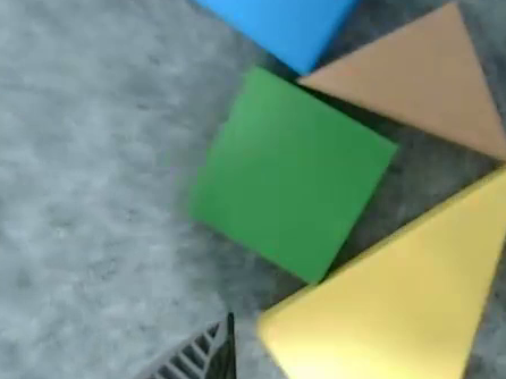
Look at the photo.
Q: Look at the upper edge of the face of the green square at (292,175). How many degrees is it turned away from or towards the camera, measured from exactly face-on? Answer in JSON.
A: {"direction": "towards", "degrees": 4}
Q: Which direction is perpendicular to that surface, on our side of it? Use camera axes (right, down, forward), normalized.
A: x=-0.19, y=0.10, z=-0.98
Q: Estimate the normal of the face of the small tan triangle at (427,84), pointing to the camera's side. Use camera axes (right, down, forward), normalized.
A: x=-0.21, y=0.13, z=-0.97
